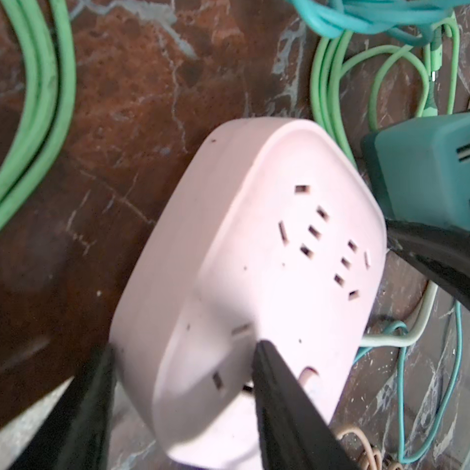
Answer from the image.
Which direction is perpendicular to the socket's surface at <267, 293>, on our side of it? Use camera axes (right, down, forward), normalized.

(0.68, 0.25, -0.69)

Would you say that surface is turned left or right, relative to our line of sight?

Right

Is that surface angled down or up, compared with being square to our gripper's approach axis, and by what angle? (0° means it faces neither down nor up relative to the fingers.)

19 degrees up

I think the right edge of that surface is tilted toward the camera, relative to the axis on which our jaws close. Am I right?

No

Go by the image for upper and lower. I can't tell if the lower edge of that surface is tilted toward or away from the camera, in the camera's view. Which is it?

Away

